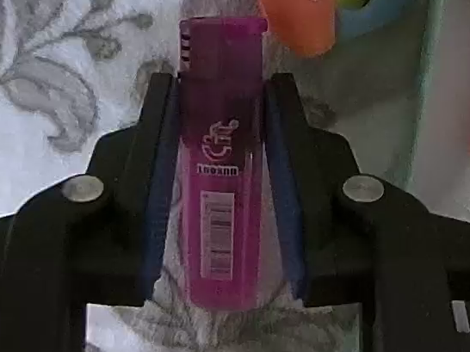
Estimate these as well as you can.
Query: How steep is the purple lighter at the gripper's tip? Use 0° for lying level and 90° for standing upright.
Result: 16°
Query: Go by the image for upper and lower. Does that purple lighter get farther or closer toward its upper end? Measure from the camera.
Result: closer
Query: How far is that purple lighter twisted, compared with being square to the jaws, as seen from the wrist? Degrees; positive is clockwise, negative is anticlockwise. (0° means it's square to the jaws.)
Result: -1
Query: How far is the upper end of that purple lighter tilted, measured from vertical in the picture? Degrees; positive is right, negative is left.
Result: 0
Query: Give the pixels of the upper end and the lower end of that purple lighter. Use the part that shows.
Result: (220, 17) and (221, 310)
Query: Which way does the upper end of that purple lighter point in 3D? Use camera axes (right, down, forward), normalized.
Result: (0.00, -0.90, -0.44)
